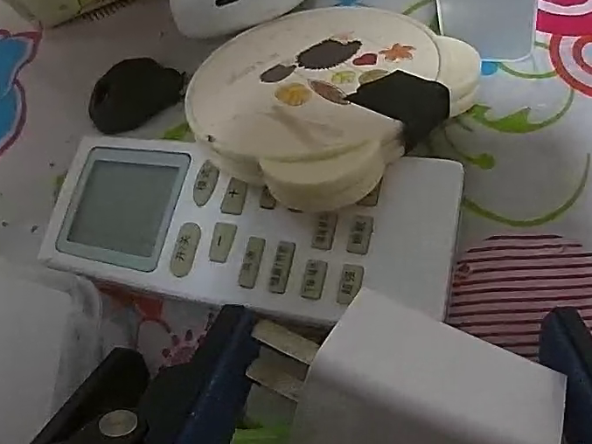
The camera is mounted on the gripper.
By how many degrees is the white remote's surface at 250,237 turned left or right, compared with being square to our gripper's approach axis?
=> Left by 11°.
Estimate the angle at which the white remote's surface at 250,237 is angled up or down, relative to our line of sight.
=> Up by 22°.
